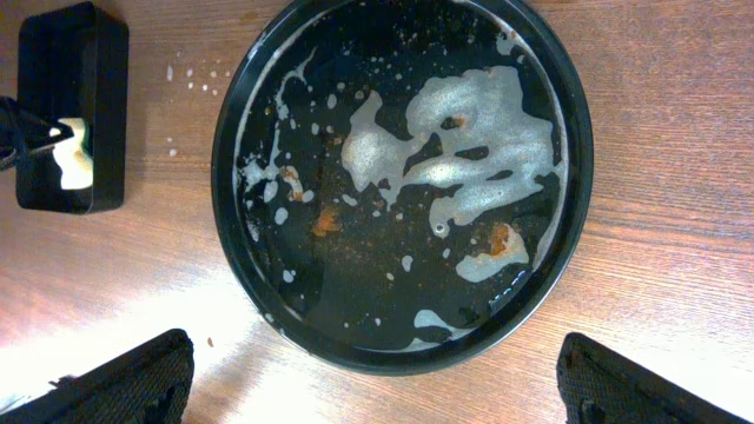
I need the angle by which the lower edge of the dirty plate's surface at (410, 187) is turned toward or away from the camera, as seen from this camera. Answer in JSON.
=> {"direction": "toward", "degrees": 3}
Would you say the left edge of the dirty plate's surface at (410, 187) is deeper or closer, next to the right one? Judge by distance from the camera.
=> Deeper.
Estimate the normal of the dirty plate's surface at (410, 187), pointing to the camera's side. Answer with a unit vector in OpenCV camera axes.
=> x=-0.42, y=0.00, z=-0.91
